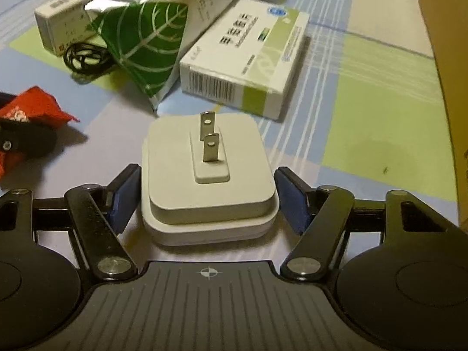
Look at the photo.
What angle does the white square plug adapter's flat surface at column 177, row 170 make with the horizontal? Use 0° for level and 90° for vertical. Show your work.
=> Normal (right, down, forward): x=0.09, y=-0.56, z=-0.83
Up: x=0.08, y=-0.52, z=-0.85
Result: 2°
